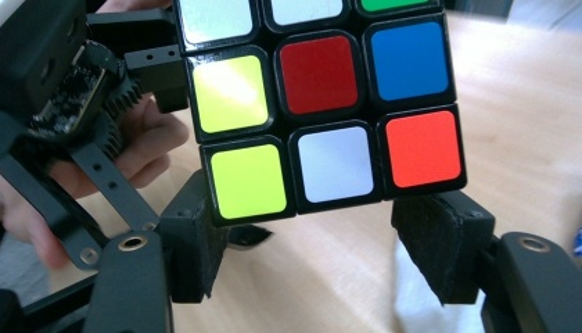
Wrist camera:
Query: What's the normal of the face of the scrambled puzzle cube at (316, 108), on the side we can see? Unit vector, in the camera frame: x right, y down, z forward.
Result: (-0.05, 0.16, -0.99)
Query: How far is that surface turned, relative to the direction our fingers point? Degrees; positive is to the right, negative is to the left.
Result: -4
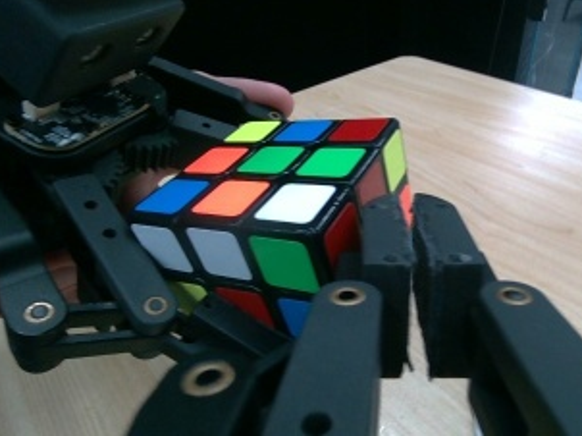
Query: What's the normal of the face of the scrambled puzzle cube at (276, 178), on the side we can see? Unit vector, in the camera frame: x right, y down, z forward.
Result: (-0.25, -0.78, -0.57)
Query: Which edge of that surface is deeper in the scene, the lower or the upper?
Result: upper
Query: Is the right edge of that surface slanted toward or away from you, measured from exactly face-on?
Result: toward
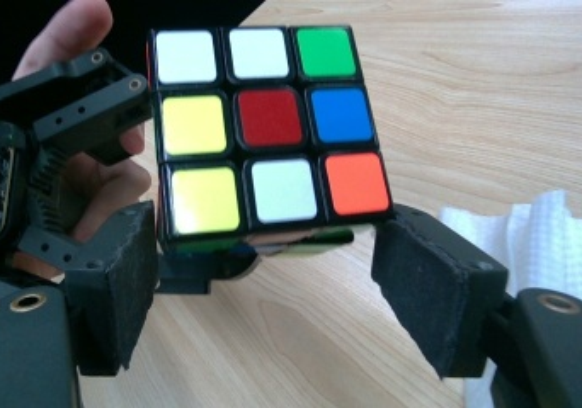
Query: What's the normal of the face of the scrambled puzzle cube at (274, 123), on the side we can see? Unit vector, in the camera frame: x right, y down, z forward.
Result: (0.23, -0.21, -0.95)
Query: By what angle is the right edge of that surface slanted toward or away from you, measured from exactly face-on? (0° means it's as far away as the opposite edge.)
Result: away by 12 deg
